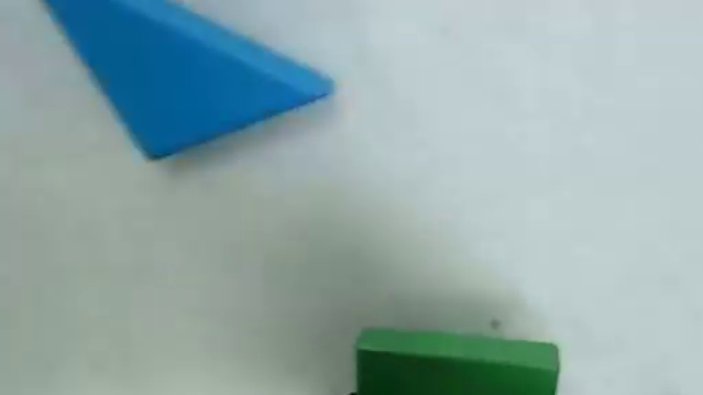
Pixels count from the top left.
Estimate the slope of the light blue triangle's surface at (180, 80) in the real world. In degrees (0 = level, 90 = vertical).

4°.

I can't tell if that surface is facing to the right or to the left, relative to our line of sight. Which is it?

Left.

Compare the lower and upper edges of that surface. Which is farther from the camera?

Lower.

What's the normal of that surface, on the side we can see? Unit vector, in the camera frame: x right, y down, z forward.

x=-0.18, y=0.33, z=-0.93

